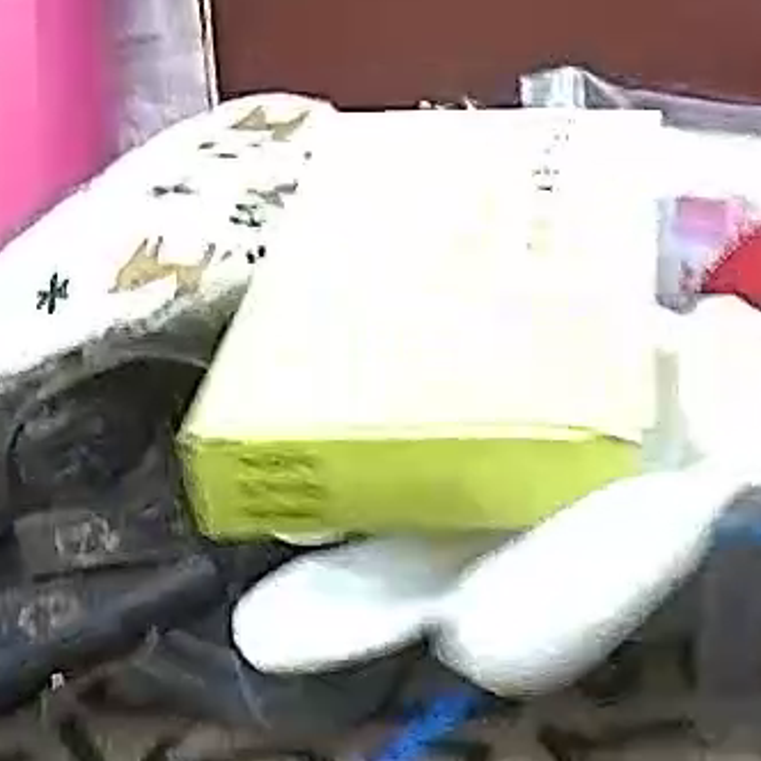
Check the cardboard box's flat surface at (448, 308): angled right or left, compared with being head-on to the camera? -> left
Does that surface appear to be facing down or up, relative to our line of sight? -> up
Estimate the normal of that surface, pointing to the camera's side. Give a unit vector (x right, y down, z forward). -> [-0.15, -0.82, -0.56]
